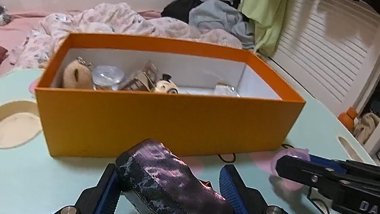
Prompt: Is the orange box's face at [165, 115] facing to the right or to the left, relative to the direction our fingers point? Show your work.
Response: Normal (right, down, forward): x=0.25, y=0.61, z=-0.75
Fingers: x=-0.11, y=-0.24, z=0.97
Result: right

